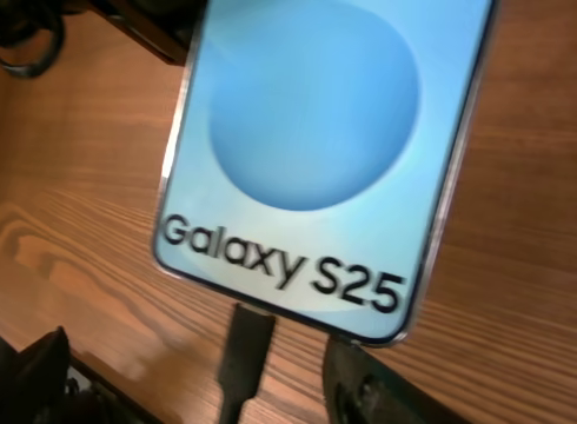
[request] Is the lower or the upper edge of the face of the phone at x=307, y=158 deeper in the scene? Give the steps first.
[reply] Normal (right, down, forward): x=-0.26, y=-0.07, z=-0.96
Result: upper
